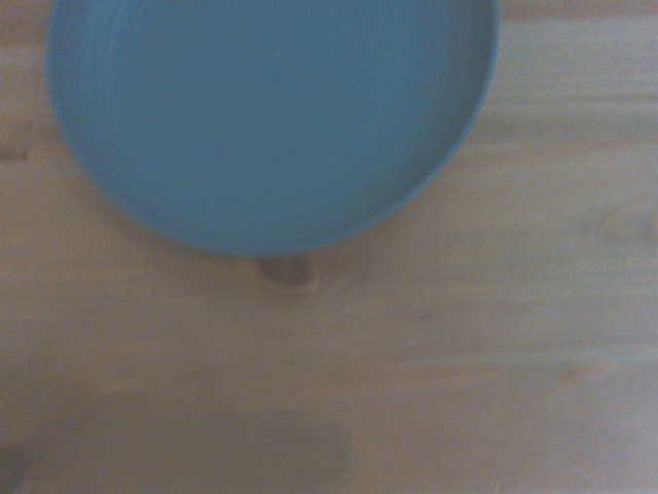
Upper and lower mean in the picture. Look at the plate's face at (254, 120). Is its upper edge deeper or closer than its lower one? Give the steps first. Normal (right, down, forward): [-0.03, -0.29, -0.96]
Result: Deeper.
